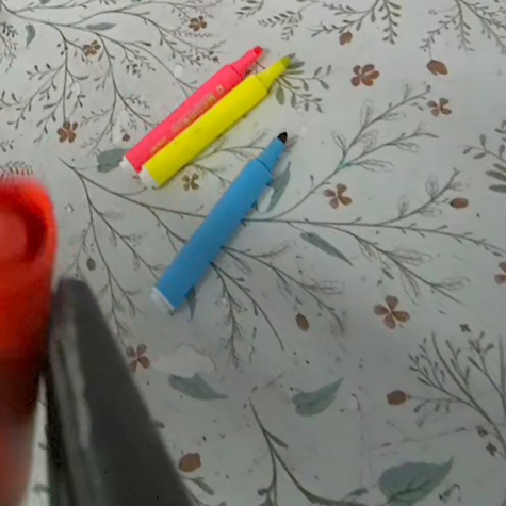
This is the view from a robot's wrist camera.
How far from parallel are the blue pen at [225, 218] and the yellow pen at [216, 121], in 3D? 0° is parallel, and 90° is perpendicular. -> 13 degrees
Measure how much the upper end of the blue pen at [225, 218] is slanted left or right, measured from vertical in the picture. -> right by 37 degrees
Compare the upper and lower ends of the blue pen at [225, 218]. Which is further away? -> upper
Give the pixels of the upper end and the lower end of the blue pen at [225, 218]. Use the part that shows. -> [287, 135] and [161, 304]
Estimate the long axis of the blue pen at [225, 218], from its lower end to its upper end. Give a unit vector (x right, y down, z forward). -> x=0.62, y=-0.76, z=0.21
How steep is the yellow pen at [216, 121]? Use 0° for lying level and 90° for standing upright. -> 1 degree
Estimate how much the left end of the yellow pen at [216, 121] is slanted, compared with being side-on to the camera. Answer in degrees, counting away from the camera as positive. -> -10
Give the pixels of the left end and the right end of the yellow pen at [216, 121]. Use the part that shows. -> [144, 182] and [290, 59]
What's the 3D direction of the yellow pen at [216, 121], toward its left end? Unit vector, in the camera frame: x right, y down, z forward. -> x=-0.77, y=0.63, z=-0.11
